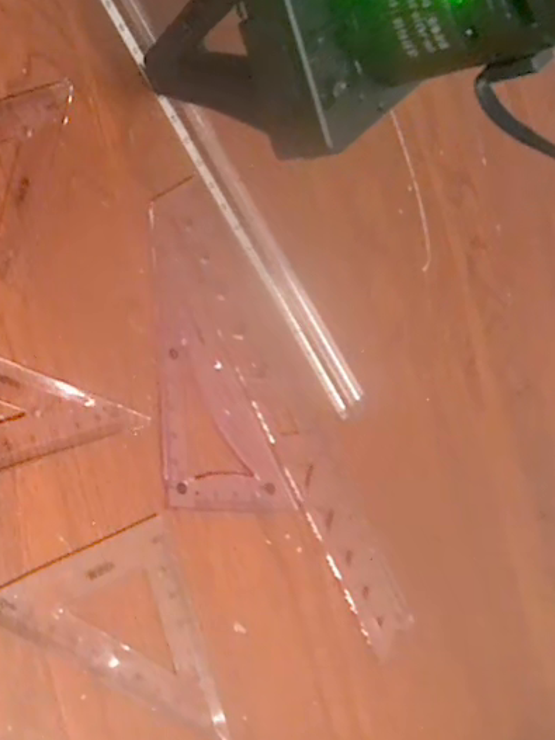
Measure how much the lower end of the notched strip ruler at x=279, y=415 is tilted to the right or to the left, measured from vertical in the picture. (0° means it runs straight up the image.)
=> Right by 29 degrees.
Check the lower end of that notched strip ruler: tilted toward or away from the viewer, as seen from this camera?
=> Away.
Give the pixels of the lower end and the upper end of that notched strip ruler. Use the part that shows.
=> x=405, y=646 and x=160, y=198
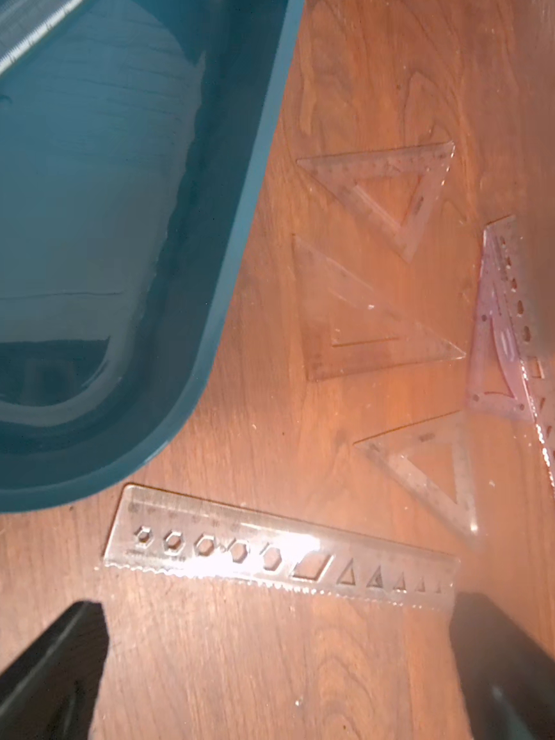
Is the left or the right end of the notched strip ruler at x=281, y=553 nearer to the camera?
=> Left.
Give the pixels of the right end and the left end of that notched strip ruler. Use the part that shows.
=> x=458, y=584 and x=112, y=523
